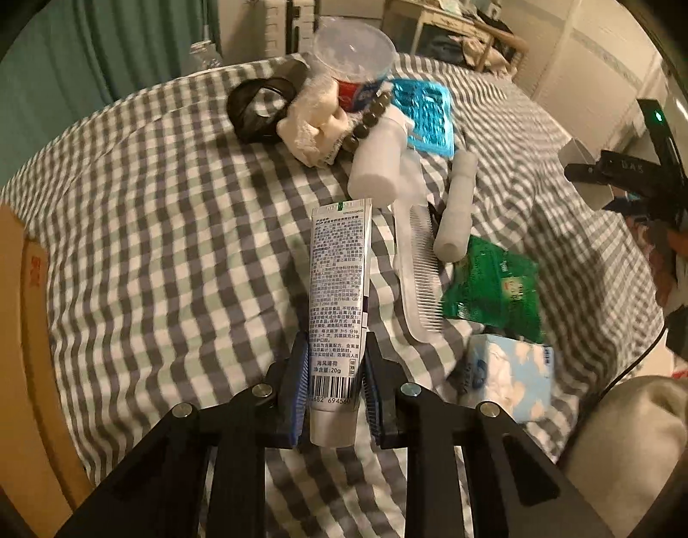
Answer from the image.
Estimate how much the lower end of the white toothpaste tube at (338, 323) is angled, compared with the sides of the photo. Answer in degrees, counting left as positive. 2
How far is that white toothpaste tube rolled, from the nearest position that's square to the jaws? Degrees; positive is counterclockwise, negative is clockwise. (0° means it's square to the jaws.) -2
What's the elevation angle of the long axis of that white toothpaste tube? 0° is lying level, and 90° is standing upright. 13°
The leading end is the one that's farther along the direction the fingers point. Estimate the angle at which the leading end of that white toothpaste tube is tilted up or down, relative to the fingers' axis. 63° up
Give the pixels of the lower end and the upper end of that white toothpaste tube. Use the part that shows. (332, 447) and (343, 197)
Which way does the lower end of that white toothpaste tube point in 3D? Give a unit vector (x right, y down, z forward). [-0.03, 0.98, -0.21]
